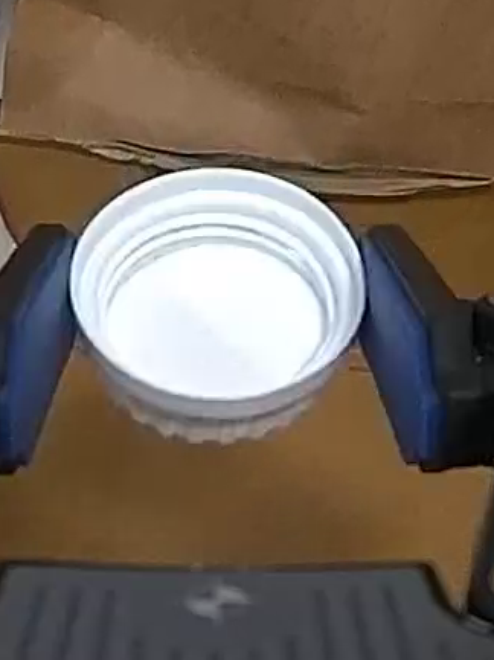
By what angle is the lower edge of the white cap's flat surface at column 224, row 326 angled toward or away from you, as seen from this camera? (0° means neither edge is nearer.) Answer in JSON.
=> {"direction": "toward", "degrees": 33}
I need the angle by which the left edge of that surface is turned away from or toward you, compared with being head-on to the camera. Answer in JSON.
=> {"direction": "toward", "degrees": 3}
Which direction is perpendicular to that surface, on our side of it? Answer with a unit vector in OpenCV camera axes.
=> x=0.06, y=-0.54, z=-0.84
